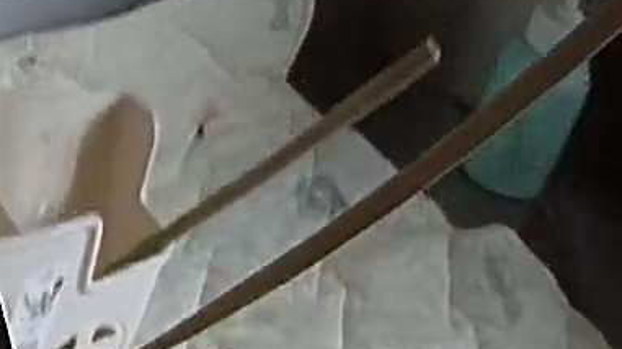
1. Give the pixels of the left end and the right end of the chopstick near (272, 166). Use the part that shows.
(97, 279) and (438, 43)
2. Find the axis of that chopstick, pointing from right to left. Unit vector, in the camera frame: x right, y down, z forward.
(-0.78, 0.51, 0.36)
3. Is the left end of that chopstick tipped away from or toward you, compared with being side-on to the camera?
away
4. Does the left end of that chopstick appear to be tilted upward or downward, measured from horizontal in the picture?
down
